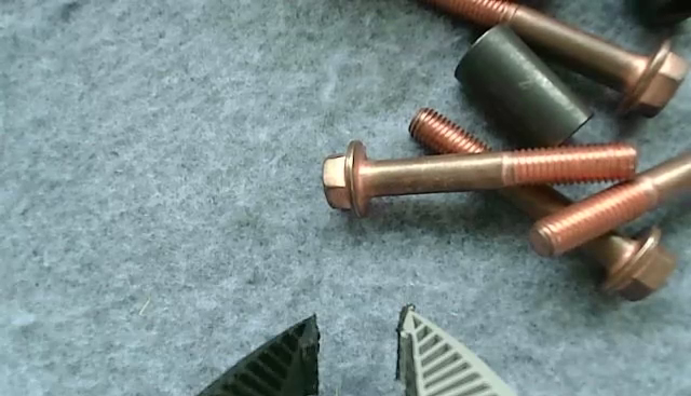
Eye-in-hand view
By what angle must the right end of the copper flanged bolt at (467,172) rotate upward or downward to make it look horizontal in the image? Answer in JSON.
{"turn": "down", "degrees": 4}

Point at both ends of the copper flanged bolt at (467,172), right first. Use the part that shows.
(636,159) and (323,183)

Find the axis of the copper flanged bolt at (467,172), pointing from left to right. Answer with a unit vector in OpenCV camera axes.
x=0.97, y=-0.07, z=-0.22

